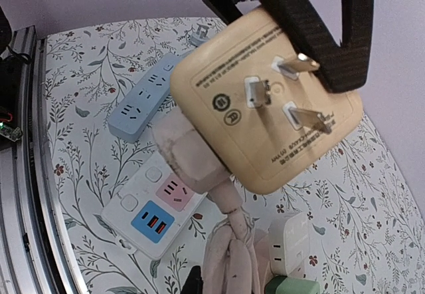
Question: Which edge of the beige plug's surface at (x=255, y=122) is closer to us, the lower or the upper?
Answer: The upper edge

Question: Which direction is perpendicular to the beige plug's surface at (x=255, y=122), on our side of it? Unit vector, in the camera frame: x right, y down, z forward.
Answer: (0.01, 0.26, -0.97)

